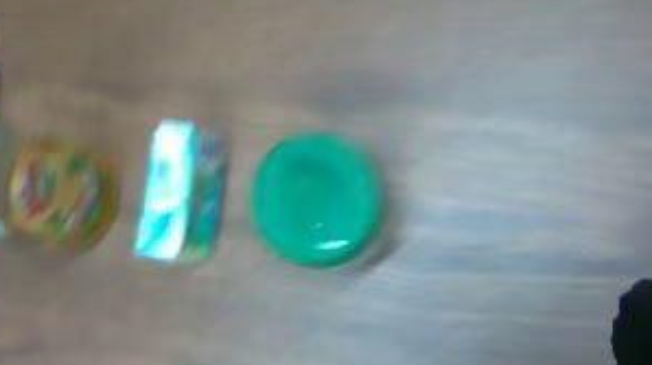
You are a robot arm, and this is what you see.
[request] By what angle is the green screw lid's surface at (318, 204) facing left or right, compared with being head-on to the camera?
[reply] left by 10 deg
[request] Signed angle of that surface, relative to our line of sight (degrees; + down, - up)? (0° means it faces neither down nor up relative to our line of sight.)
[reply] -4
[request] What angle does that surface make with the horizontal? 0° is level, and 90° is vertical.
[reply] 2 deg
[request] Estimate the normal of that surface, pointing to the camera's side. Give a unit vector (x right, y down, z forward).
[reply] [-0.16, -0.10, -0.98]
